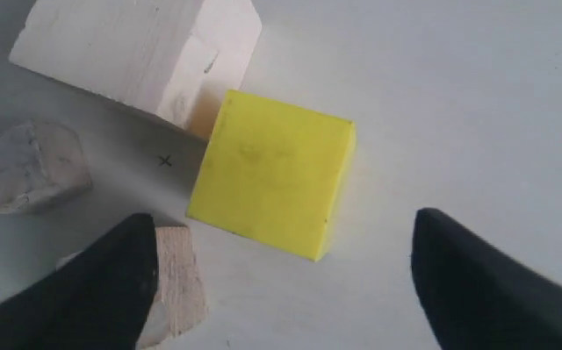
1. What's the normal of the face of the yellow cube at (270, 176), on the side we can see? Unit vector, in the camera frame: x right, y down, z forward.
x=-0.18, y=-0.11, z=-0.98
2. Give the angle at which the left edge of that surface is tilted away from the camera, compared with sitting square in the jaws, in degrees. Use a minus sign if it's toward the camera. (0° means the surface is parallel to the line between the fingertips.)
12
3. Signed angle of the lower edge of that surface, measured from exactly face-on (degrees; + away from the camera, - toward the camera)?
-6
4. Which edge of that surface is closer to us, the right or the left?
the right edge
